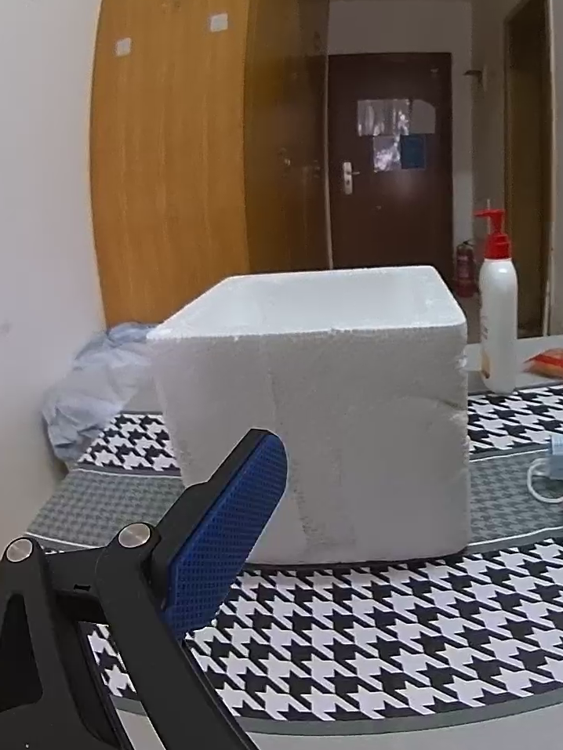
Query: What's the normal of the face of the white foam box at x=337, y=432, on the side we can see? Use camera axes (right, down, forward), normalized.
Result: x=-0.18, y=0.39, z=-0.91
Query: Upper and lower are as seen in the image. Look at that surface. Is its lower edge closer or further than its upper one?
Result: further
